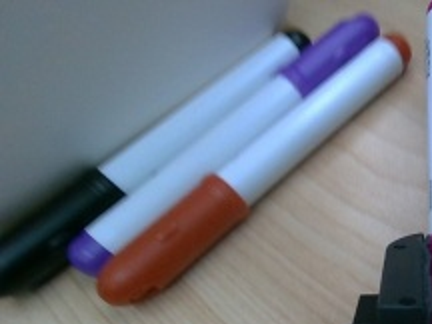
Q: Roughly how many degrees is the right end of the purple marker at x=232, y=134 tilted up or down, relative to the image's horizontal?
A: 39 degrees up.
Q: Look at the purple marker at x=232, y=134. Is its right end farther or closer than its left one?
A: Farther.
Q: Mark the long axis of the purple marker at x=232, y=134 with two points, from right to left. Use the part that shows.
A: x=373, y=18 and x=73, y=265
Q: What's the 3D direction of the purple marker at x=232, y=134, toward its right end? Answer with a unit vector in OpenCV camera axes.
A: x=0.73, y=-0.67, z=0.15
